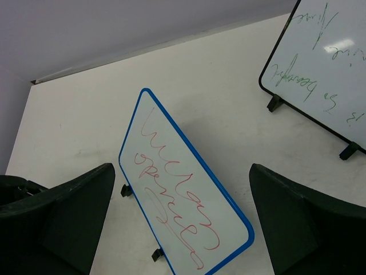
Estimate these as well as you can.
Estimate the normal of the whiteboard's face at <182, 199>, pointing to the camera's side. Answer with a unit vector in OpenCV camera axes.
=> x=-0.77, y=0.10, z=-0.64
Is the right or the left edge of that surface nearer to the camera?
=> Right
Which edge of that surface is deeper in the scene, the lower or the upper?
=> Lower
